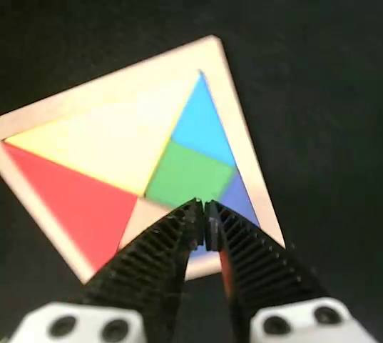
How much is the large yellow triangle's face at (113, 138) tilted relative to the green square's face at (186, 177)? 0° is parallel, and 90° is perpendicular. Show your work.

Normal (right, down, forward): [-0.04, 0.46, -0.89]
Other normal: [-0.06, 0.44, -0.90]
Result: 2°

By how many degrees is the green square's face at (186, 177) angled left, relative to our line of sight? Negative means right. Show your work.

Normal (right, down, forward): [-0.06, 0.44, -0.90]
Result: 5

